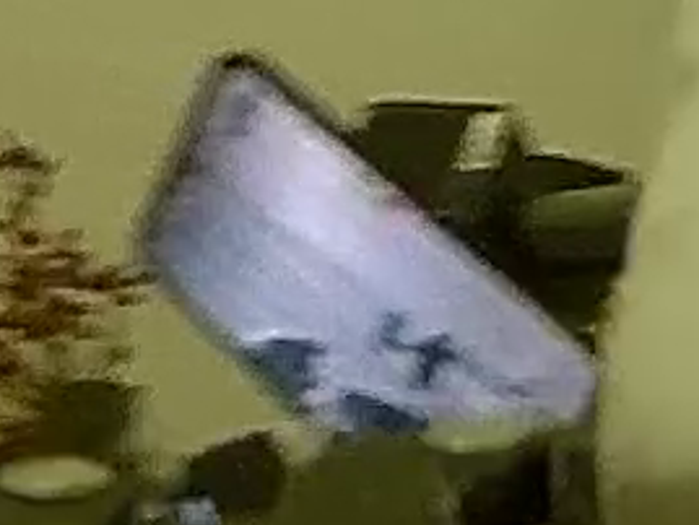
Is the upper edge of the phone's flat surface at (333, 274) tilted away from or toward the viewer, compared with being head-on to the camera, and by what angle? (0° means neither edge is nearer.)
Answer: toward the viewer by 14°
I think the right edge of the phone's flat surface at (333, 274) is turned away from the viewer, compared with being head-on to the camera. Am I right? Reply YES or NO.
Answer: NO
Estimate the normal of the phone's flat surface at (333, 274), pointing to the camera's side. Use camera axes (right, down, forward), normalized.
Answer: x=-0.63, y=0.19, z=-0.75
